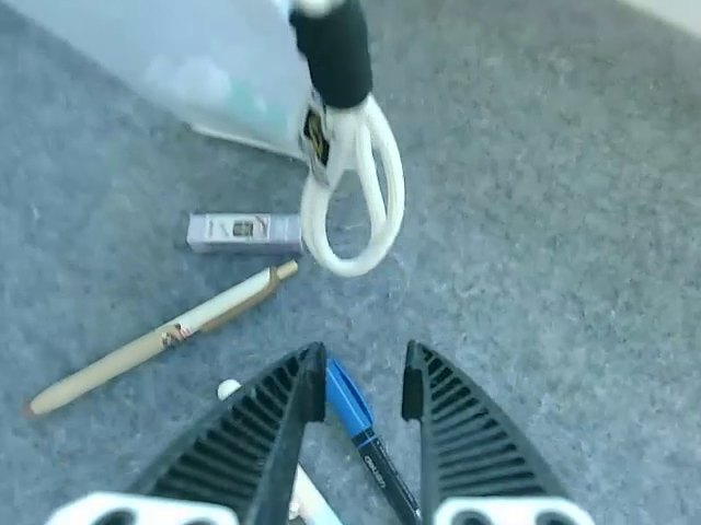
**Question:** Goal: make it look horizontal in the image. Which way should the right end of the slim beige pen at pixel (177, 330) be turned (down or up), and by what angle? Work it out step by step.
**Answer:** Ends: right (298, 266); left (28, 409)
Result: Turn it 28 degrees down.

